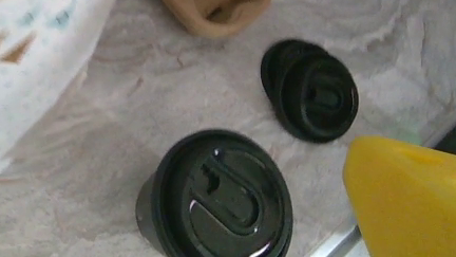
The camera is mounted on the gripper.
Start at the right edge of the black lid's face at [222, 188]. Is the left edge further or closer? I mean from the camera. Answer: closer
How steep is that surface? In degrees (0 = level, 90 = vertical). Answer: 2°
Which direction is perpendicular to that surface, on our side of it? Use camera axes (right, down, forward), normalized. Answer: [0.45, -0.20, -0.87]
